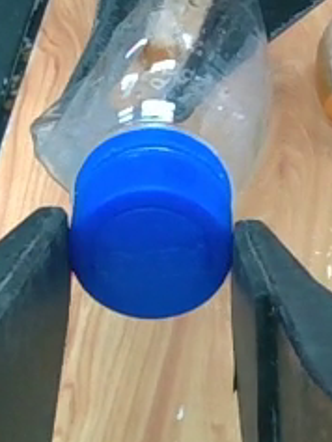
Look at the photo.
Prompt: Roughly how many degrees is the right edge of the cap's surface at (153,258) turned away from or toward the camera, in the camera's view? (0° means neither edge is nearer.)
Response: toward by 4°

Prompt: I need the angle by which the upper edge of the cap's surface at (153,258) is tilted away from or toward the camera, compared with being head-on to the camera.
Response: toward by 35°

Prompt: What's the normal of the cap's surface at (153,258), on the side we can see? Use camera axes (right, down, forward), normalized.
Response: x=-0.04, y=0.53, z=-0.85

